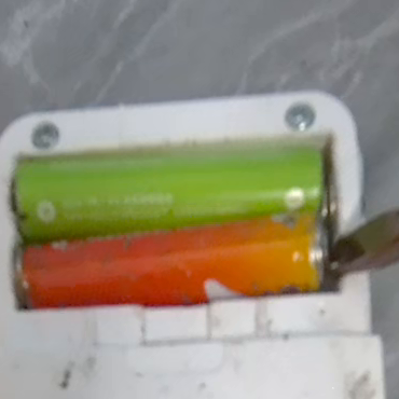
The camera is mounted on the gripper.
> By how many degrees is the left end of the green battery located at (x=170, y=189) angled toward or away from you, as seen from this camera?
4° away
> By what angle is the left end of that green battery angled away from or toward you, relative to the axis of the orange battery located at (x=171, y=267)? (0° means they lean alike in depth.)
2° toward
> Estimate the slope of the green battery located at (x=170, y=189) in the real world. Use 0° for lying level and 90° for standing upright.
12°
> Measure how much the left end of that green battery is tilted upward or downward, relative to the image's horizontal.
6° down
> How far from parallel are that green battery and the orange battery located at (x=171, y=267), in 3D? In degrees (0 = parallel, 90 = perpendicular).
2°
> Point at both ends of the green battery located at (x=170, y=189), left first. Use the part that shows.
(x=14, y=206) and (x=327, y=173)
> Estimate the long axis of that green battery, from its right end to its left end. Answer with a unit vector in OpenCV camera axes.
(-1.00, 0.09, 0.03)
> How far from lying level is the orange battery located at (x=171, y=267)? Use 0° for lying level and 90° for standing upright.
10°
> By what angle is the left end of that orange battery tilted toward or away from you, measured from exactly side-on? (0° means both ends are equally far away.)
7° away
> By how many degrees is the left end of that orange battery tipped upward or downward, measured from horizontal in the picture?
6° down
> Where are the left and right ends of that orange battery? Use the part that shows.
(x=17, y=283) and (x=324, y=252)
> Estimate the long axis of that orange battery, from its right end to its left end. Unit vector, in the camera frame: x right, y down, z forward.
(-0.99, 0.09, 0.07)
